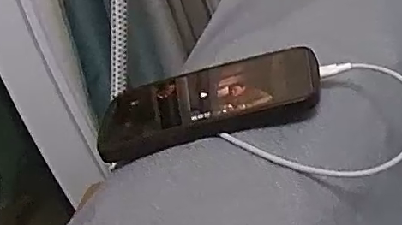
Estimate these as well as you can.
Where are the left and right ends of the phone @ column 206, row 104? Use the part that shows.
column 95, row 138 and column 320, row 74
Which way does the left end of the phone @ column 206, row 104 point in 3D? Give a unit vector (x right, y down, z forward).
x=-0.96, y=0.23, z=0.18
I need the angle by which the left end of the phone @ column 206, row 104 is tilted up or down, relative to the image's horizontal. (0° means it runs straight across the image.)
down by 16 deg
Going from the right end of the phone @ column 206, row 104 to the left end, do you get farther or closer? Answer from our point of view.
farther
